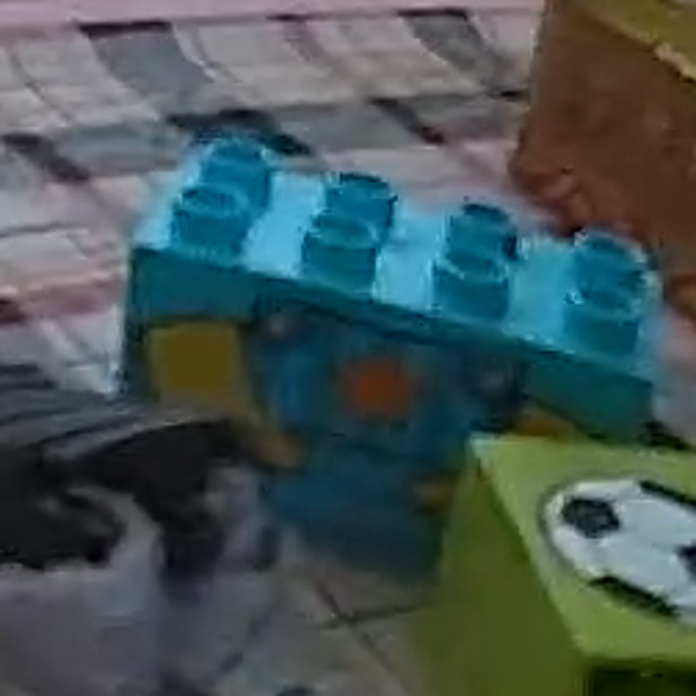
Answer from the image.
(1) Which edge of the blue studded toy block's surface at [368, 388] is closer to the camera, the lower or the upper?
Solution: upper
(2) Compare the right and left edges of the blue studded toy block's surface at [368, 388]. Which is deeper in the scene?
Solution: left
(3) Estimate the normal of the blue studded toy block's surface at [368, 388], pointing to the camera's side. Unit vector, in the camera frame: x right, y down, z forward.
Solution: (-0.17, 0.43, -0.89)
